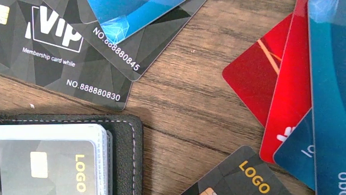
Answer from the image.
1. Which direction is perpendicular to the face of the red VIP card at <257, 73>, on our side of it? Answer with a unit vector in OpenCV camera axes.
(-0.14, -0.12, -0.98)
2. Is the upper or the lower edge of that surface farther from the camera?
upper
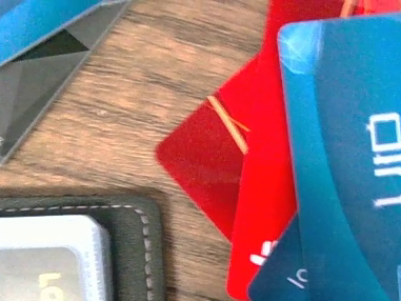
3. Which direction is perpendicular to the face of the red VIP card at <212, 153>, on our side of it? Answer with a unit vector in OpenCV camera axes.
(-0.17, -0.13, -0.98)
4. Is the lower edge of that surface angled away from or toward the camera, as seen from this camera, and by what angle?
7 deg toward
